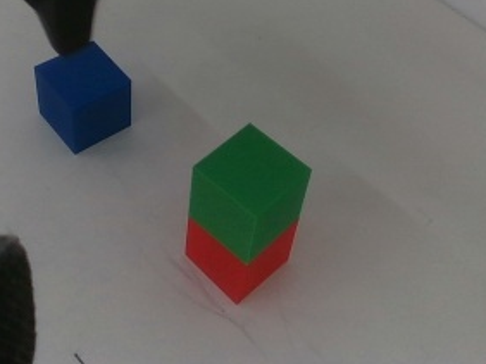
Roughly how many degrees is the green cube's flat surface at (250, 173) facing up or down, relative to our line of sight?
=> Up by 35 deg.
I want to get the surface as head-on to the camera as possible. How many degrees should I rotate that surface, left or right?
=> Turn it left by 8 deg.
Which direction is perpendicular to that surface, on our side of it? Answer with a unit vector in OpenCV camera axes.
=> [0.11, -0.56, -0.82]
